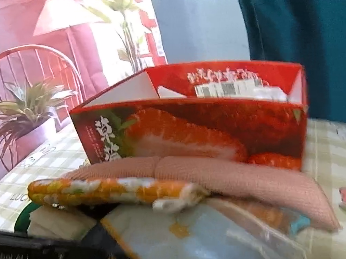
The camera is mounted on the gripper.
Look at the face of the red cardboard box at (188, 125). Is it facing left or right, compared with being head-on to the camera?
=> left
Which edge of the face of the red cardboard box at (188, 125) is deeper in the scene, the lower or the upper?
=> the lower edge
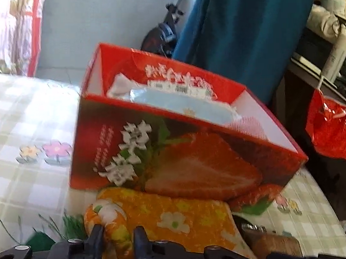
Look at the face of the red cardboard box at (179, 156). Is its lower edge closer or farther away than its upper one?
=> farther away
